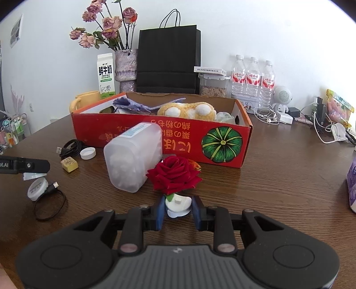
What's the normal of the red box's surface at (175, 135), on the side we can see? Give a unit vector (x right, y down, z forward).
x=-0.23, y=0.47, z=-0.85

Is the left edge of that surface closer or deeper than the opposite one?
Deeper.

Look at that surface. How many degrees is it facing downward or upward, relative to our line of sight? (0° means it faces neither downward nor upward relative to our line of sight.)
Down by 26 deg.

